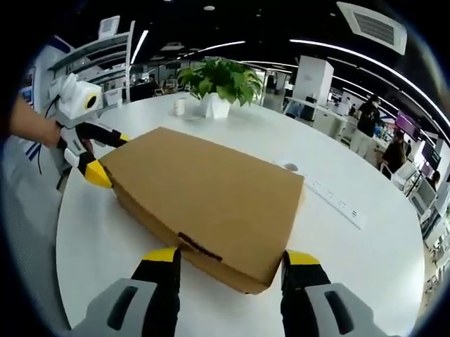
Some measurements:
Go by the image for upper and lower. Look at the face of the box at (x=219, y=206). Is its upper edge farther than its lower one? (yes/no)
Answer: yes
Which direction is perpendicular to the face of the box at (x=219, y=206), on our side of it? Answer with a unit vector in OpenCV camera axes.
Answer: x=0.04, y=-0.81, z=-0.58
